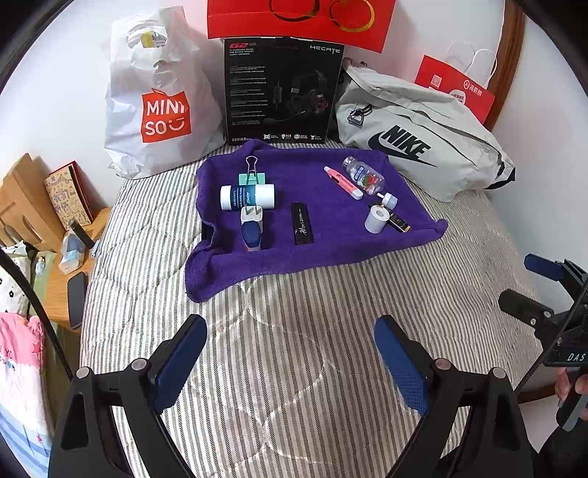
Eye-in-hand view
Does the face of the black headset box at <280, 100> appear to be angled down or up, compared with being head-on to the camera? down
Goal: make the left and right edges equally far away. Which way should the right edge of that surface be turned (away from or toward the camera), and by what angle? turn it 8 degrees toward the camera
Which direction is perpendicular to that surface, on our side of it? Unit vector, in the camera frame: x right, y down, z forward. x=0.17, y=0.81, z=-0.57
